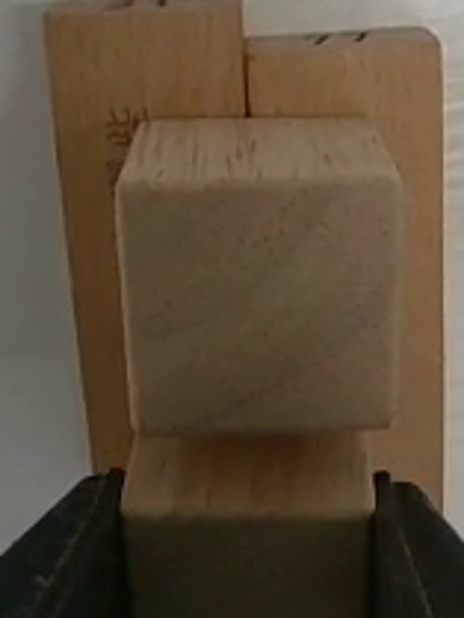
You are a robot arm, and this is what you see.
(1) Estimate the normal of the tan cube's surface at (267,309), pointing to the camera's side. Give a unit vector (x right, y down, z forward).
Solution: [-0.06, 0.42, -0.91]
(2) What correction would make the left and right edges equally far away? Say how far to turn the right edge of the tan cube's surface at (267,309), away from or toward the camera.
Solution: turn it away from the camera by 2 degrees
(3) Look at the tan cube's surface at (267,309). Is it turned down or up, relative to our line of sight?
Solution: down
